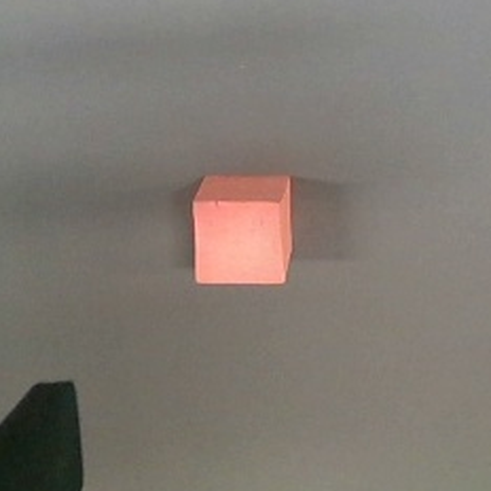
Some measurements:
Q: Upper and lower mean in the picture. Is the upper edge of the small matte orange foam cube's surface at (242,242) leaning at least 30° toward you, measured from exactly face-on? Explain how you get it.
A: Normal (right, down, forward): x=-0.15, y=0.35, z=-0.92
Result: no
